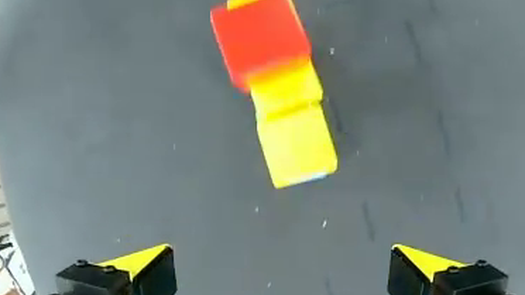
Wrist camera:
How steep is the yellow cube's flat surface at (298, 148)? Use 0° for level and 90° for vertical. 6 degrees
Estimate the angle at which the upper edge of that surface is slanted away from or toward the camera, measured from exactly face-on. 7 degrees toward
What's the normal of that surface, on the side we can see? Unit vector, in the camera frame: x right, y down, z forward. x=-0.07, y=0.12, z=-0.99
